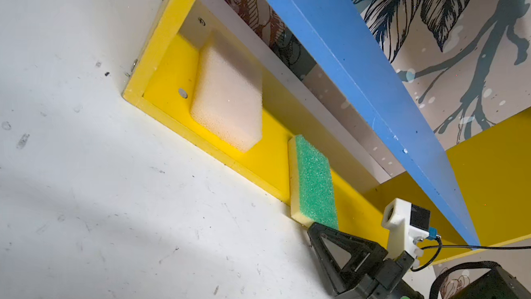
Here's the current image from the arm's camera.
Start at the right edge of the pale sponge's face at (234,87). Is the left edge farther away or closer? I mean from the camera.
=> Closer
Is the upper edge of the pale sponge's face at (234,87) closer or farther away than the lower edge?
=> Farther away
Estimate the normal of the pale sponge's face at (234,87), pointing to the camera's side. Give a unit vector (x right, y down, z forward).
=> [0.66, -0.51, -0.55]
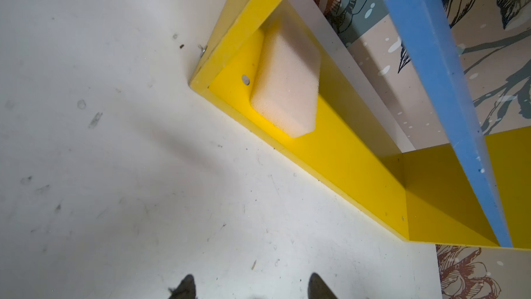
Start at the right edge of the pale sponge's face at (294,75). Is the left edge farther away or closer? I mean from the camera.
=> Closer
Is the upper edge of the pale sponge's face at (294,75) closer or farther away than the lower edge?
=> Farther away
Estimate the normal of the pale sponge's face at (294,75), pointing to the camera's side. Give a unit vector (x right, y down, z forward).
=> [0.63, -0.22, -0.74]
